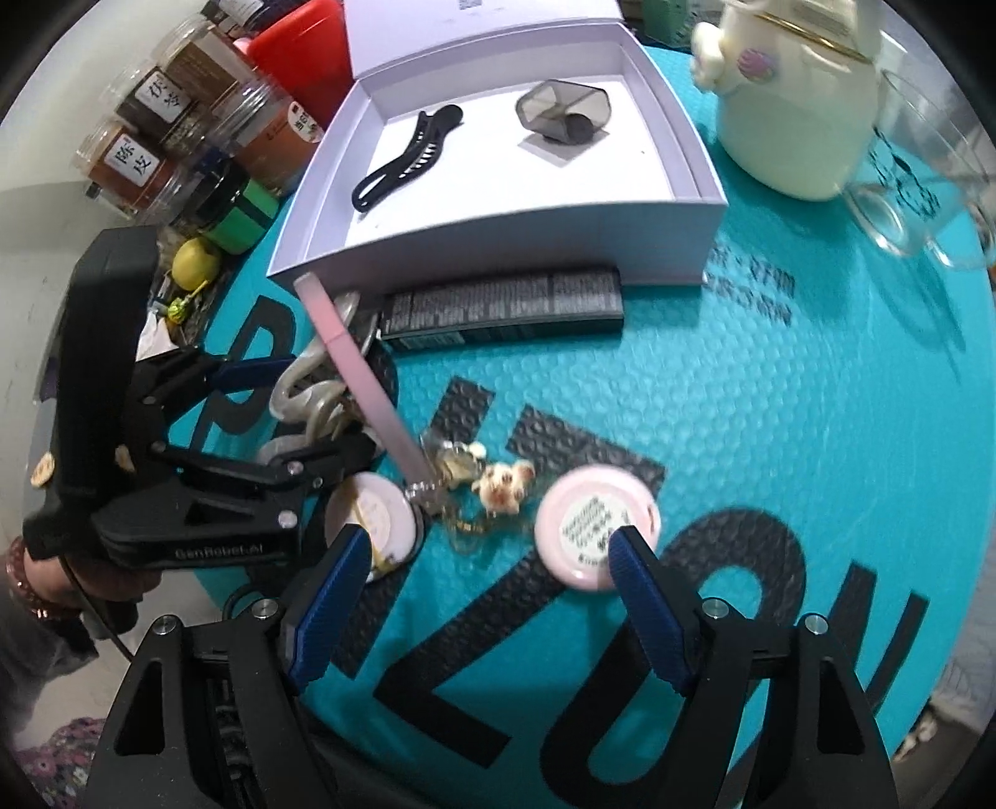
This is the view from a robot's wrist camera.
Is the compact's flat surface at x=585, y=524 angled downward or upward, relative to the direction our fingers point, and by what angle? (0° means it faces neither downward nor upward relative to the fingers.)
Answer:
up by 28°
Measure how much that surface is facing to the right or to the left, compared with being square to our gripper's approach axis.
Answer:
left by 20°
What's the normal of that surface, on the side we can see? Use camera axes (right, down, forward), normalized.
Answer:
(-0.28, -0.26, -0.92)
